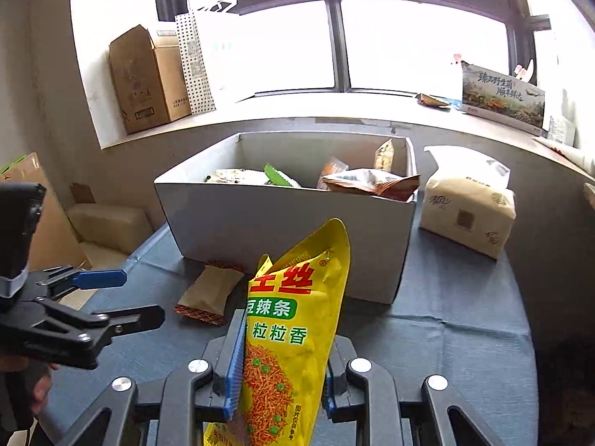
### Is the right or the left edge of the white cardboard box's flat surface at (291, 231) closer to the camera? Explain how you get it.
Normal (right, down, forward): (-0.35, 0.53, -0.77)
Result: the right edge

